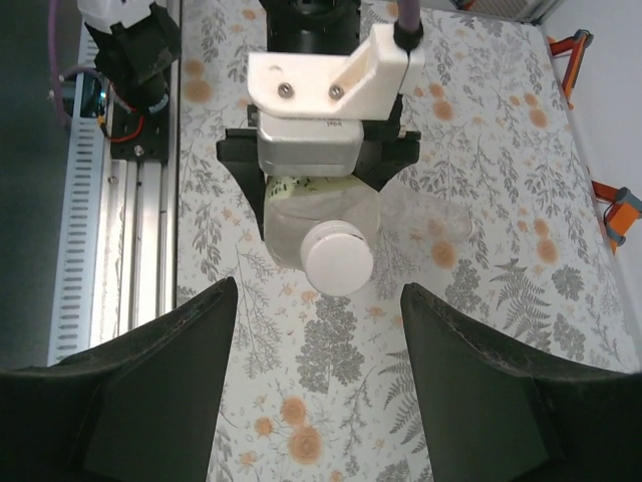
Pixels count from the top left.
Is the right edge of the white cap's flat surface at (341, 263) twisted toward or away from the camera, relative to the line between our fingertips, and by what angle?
9 deg away from the camera

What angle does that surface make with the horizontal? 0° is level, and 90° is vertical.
37 deg

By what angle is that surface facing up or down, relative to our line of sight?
23 deg down

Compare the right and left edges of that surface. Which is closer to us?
The left edge

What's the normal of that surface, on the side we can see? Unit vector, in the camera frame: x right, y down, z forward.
x=0.15, y=0.33, z=-0.93

